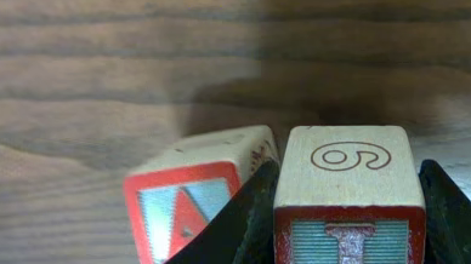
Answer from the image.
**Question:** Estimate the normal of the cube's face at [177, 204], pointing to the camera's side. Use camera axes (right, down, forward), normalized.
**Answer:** x=-0.34, y=0.24, z=-0.91

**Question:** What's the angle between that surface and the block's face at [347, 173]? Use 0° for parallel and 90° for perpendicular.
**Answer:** 73°

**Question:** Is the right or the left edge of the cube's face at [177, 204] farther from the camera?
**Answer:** left

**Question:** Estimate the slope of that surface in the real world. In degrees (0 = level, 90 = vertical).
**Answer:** 1°

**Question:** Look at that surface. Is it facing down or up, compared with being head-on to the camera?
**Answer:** down

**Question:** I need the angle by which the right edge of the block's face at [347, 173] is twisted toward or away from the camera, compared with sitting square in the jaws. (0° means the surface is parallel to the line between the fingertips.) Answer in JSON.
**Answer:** {"direction": "toward", "degrees": 1}

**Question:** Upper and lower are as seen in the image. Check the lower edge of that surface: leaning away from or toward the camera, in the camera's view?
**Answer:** toward

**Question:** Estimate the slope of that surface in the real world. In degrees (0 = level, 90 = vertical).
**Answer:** 74°

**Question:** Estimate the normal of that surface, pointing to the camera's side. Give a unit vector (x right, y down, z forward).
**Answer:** x=-0.12, y=-0.85, z=-0.51

